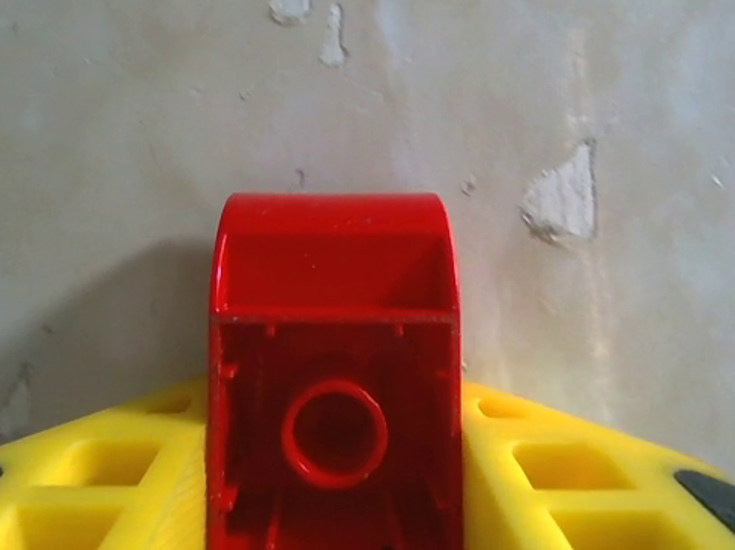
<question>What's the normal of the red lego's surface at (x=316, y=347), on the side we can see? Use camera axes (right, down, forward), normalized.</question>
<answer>[0.09, 0.05, -0.99]</answer>
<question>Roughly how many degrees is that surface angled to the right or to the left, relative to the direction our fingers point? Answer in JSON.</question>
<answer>{"direction": "right", "degrees": 3}</answer>
